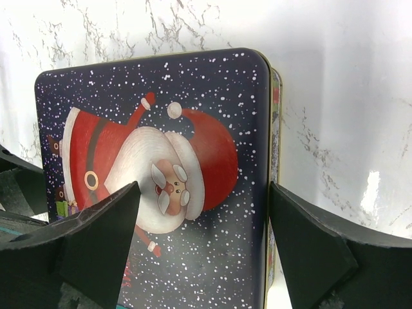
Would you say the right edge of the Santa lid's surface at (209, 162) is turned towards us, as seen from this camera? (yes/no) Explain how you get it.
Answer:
Normal (right, down, forward): x=-0.39, y=0.15, z=-0.91
Result: Yes.
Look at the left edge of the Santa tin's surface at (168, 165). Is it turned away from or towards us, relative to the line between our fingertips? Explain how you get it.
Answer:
Normal (right, down, forward): x=-0.41, y=0.13, z=-0.90
Line between the fingertips: x=1.00, y=-0.01, z=0.01
Result: Away.
